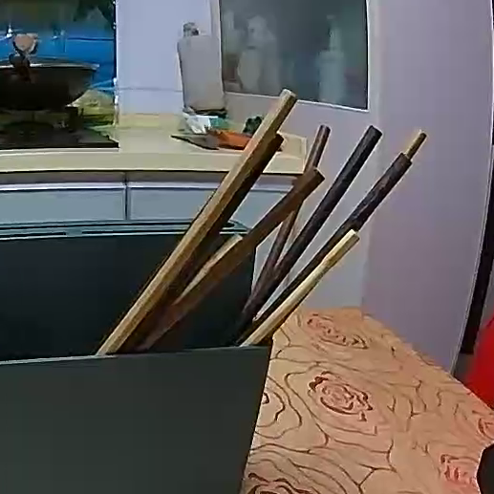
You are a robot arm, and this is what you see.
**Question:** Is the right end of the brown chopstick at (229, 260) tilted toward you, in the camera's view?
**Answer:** Yes.

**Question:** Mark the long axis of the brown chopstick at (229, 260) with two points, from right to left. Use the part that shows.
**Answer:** (318, 173) and (135, 346)

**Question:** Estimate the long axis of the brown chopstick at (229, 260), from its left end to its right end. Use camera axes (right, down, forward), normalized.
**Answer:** [0.73, -0.67, -0.16]

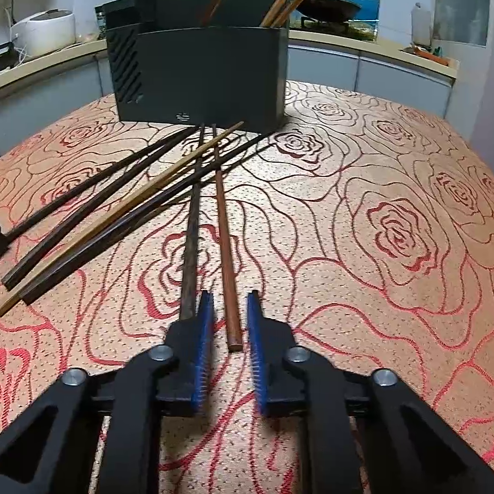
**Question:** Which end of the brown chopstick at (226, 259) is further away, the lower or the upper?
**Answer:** Upper.

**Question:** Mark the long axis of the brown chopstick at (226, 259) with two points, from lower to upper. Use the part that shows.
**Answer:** (236, 351) and (218, 167)

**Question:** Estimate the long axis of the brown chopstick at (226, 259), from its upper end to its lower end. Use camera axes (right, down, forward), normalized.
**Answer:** [0.12, 0.71, -0.70]

